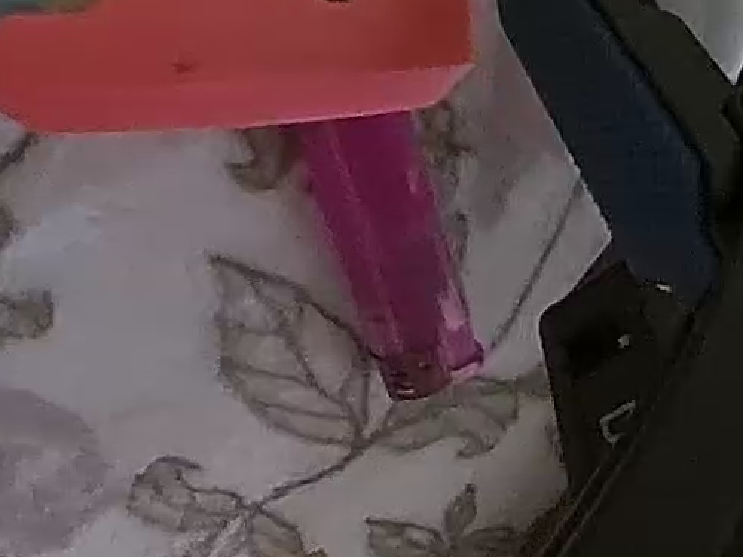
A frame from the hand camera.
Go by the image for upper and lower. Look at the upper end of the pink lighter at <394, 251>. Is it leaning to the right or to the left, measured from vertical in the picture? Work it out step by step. Ends: upper <348, 108>; lower <438, 392>
Result: left
